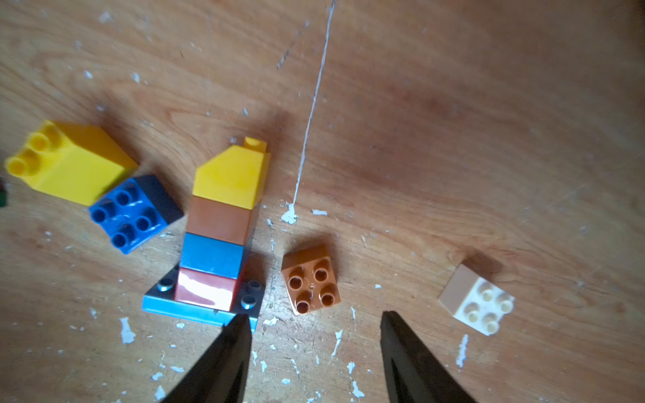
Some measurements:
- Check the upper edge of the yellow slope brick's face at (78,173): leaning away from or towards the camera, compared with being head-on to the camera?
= towards the camera
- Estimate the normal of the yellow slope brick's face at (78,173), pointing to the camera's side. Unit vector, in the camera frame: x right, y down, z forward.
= (0.46, 0.60, -0.65)
